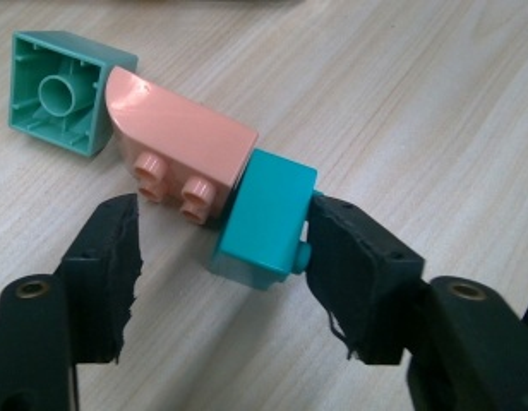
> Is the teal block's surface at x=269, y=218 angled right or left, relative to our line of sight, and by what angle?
right by 19 degrees
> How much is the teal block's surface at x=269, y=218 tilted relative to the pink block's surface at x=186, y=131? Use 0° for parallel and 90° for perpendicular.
4 degrees
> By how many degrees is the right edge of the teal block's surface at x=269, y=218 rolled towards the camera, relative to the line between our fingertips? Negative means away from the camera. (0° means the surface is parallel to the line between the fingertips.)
-7
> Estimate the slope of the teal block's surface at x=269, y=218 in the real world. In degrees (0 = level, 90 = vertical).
4 degrees
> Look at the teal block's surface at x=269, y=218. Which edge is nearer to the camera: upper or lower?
lower
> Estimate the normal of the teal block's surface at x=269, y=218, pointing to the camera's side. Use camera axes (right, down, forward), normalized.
x=0.29, y=-0.32, z=-0.90
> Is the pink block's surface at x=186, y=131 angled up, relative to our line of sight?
yes
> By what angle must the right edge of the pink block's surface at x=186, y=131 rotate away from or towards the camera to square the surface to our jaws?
turn it towards the camera by 3 degrees
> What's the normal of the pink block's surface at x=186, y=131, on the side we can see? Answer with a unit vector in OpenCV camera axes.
x=0.22, y=-0.31, z=-0.92
